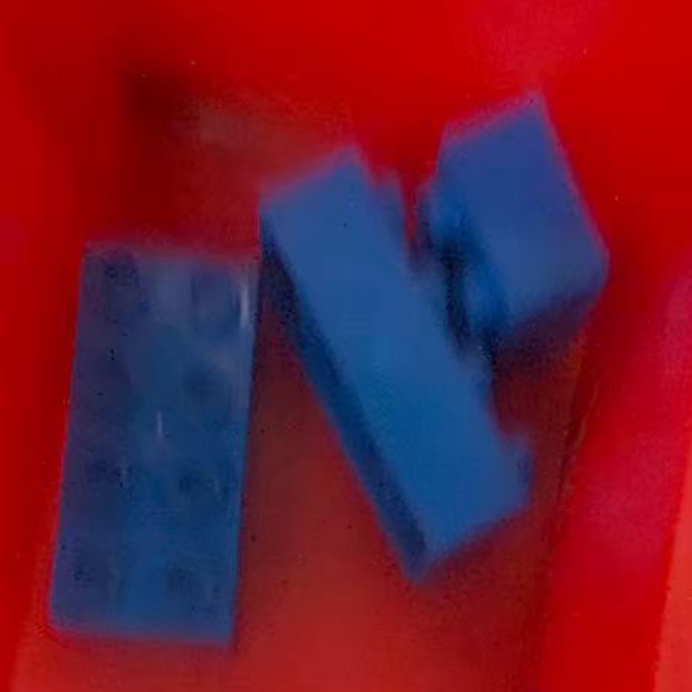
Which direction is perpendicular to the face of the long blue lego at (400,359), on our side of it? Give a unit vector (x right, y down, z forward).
x=0.02, y=-0.35, z=-0.94

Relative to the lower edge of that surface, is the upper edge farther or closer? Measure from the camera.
Farther

